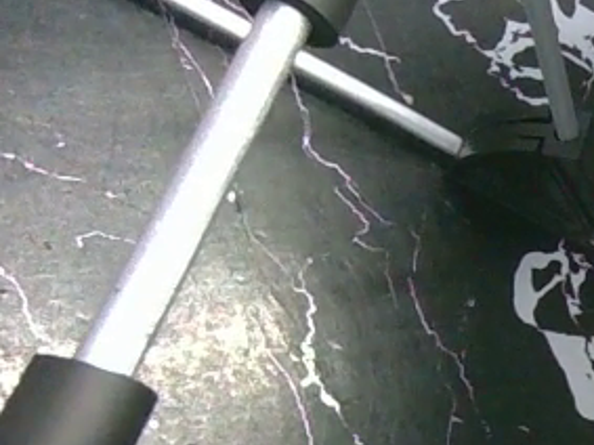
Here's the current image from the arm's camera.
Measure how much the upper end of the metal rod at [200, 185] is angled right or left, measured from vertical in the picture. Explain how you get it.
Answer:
Ends: upper [290, 5]; lower [107, 370]
Result: 27 degrees right
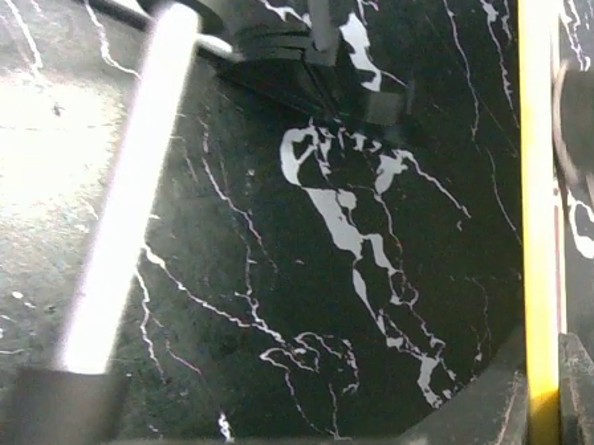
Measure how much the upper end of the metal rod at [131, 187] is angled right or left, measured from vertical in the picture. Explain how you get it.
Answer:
Ends: upper [183, 5]; lower [79, 374]
Result: 16 degrees right
